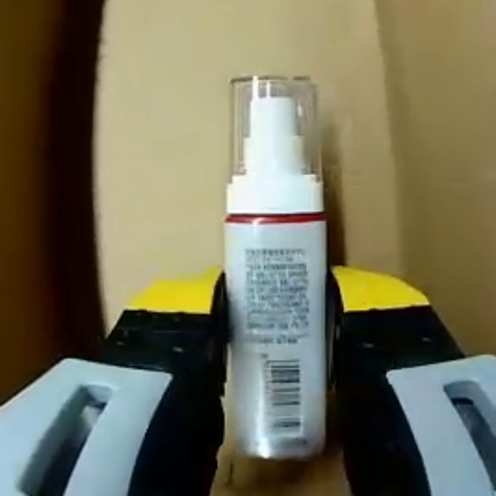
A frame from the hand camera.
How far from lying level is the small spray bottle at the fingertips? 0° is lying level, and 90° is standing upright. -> 8 degrees
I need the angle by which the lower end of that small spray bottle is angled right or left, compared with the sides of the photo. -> 0 degrees
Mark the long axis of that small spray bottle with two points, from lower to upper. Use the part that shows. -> x=277, y=458 and x=277, y=78
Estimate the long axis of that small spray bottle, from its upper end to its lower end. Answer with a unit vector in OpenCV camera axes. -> (-0.01, 1.00, 0.01)
